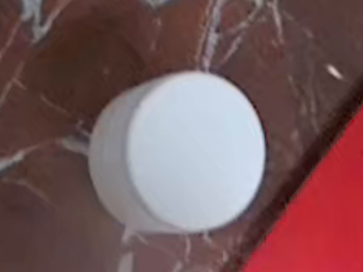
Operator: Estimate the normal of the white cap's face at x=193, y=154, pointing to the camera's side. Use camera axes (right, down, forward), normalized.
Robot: x=0.34, y=-0.03, z=-0.94
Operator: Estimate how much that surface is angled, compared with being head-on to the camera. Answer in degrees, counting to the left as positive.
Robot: -21
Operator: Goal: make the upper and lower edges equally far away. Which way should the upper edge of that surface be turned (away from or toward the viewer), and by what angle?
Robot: Turn it 1 deg toward the viewer.
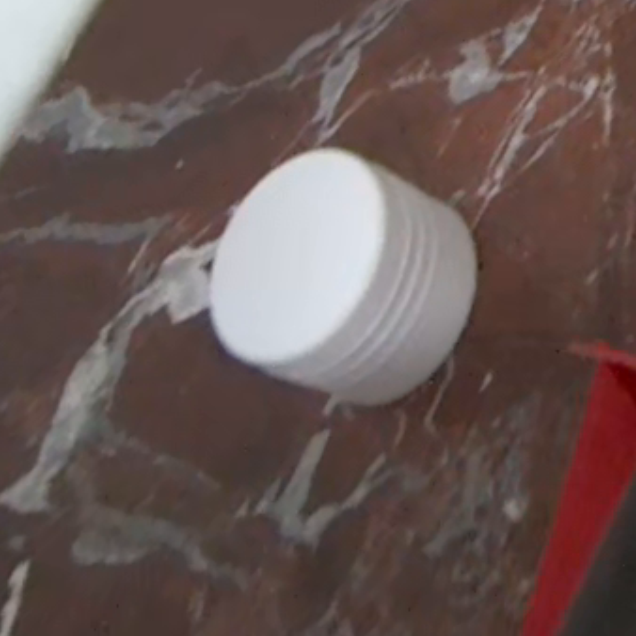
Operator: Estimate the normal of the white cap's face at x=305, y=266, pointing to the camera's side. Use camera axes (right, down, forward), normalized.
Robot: x=-0.58, y=-0.24, z=-0.78
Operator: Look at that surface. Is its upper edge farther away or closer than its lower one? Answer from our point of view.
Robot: Farther away.
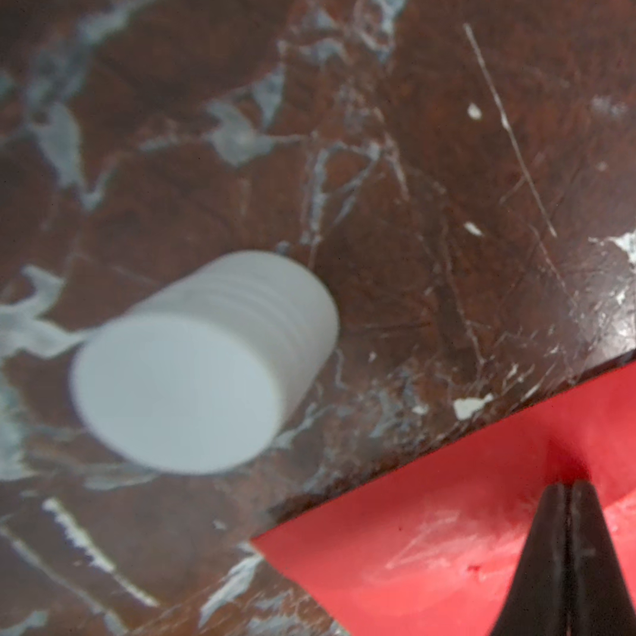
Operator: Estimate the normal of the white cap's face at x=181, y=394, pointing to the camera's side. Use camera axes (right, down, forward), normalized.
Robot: x=-0.34, y=0.44, z=-0.83
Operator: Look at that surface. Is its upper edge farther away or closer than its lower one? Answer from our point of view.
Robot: Closer.
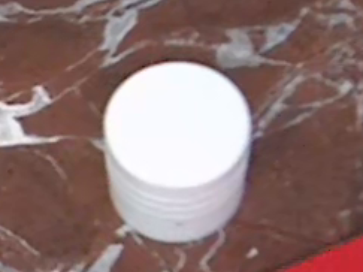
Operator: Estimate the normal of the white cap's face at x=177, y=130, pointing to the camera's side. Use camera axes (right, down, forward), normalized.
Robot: x=-0.01, y=-0.44, z=-0.90
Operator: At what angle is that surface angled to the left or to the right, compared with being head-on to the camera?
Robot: 1 deg left.
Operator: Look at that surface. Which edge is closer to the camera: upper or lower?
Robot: Lower.
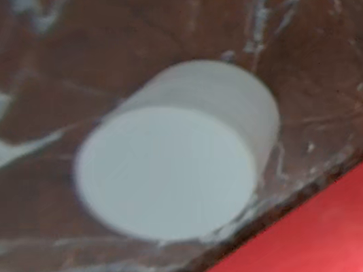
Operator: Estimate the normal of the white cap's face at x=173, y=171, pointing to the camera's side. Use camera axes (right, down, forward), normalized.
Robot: x=-0.27, y=0.42, z=-0.87
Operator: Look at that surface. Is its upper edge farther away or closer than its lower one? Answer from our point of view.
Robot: Closer.
